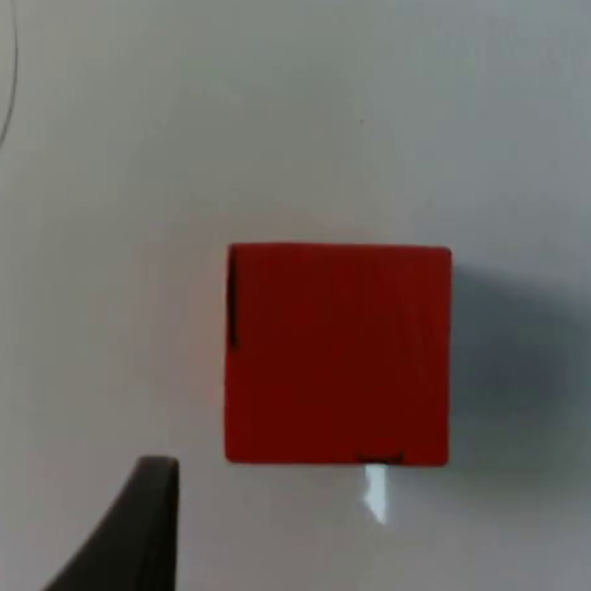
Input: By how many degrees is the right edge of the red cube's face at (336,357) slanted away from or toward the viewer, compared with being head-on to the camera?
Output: away by 6 deg
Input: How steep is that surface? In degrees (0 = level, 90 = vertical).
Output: 2 deg
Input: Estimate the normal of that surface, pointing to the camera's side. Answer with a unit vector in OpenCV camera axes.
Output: x=0.05, y=-0.04, z=-1.00
